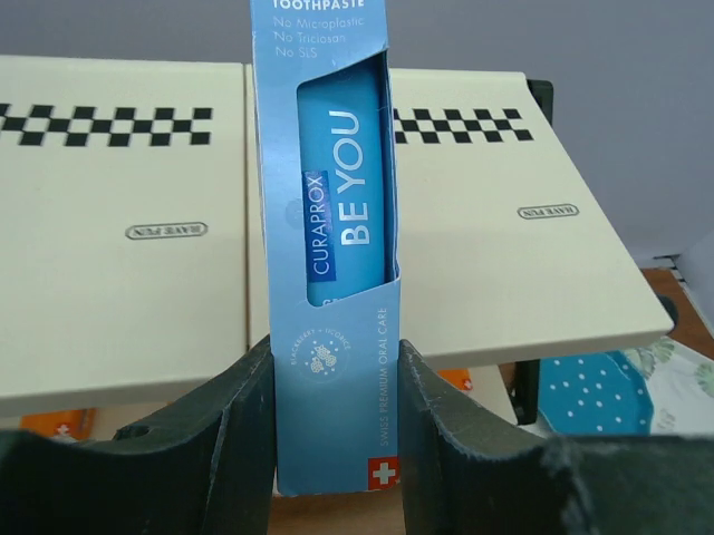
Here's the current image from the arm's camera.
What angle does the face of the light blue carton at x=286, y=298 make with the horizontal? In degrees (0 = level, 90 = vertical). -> 37°
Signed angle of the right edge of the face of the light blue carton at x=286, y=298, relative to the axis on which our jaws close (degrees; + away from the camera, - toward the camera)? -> 6
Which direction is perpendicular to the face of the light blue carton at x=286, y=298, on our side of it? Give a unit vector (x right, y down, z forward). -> (0.11, 0.04, -0.99)
